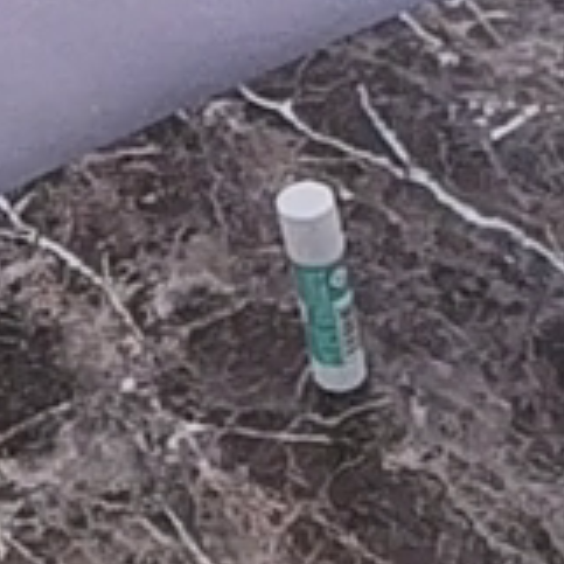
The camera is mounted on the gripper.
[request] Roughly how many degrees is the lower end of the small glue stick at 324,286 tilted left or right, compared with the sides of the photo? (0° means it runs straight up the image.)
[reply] 11° right
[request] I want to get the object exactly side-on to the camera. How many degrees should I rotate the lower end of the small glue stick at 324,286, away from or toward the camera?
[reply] Turn it 40° toward the camera
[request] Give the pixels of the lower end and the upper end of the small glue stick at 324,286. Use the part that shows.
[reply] 343,391 and 300,182
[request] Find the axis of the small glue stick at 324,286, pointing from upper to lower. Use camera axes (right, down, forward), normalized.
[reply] x=0.16, y=0.76, z=0.63
